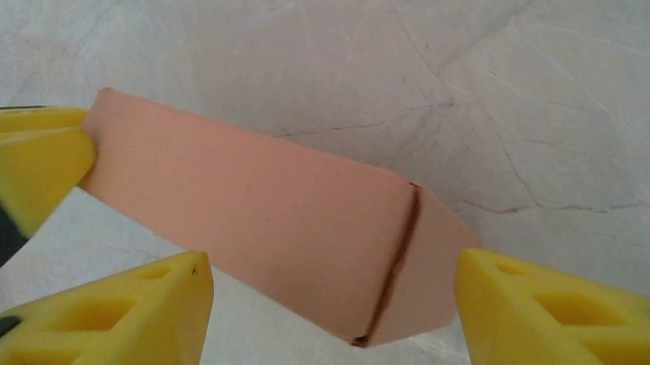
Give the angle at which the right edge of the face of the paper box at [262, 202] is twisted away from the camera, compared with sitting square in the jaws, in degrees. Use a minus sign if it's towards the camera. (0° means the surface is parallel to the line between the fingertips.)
-26
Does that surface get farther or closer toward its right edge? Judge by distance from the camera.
closer
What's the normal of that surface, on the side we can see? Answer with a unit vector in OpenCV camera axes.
x=-0.45, y=-0.16, z=-0.88
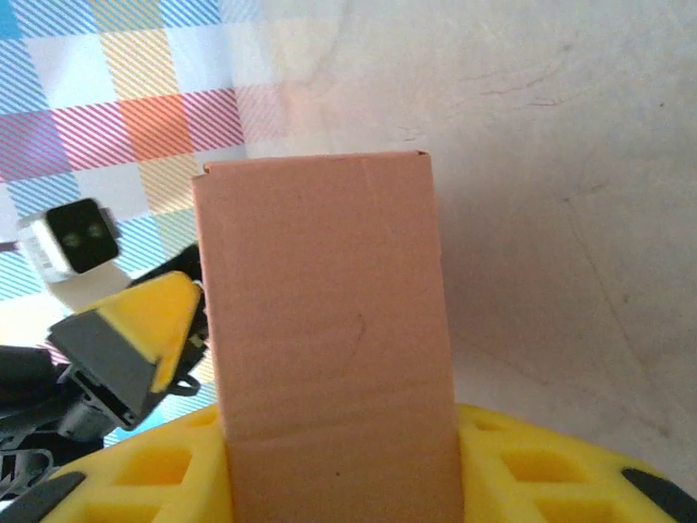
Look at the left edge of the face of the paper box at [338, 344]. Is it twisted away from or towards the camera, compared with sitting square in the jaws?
towards the camera
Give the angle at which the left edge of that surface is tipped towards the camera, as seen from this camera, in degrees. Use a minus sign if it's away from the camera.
8
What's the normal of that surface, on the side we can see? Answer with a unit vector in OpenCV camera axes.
x=0.15, y=0.03, z=-0.99
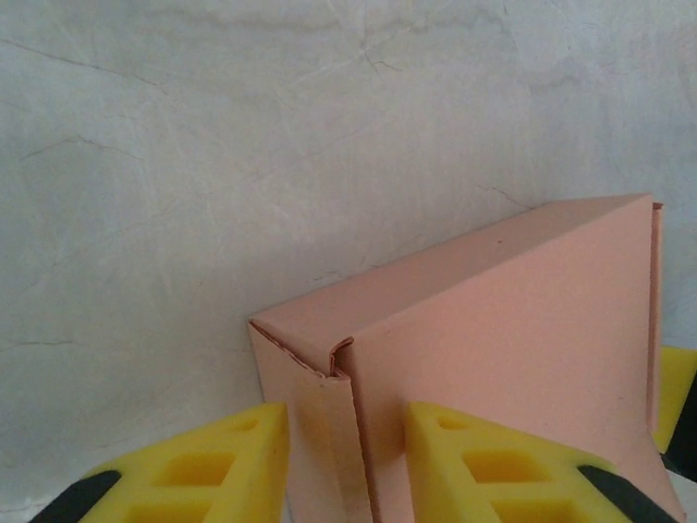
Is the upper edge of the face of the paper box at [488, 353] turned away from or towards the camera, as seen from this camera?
towards the camera
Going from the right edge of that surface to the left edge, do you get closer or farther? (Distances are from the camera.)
closer
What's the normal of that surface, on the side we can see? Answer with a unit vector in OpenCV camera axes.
x=0.58, y=0.11, z=-0.81
